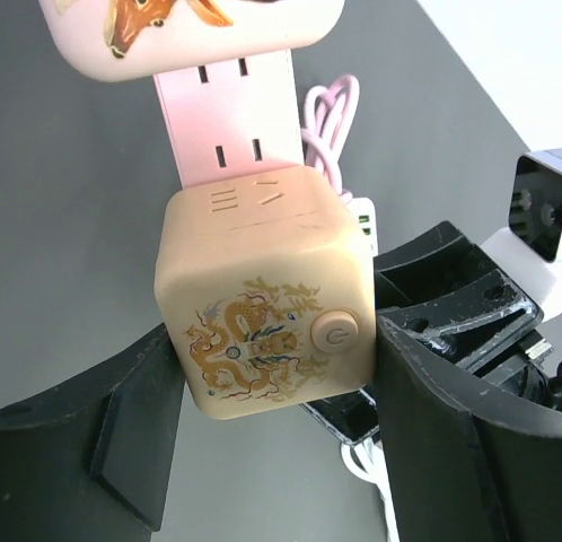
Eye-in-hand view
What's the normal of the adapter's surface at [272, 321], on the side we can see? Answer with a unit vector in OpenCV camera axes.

x=0.15, y=0.44, z=-0.88

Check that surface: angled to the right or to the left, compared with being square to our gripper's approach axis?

Right.

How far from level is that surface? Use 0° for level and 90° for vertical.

39 degrees.

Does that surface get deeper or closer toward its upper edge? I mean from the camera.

Closer.

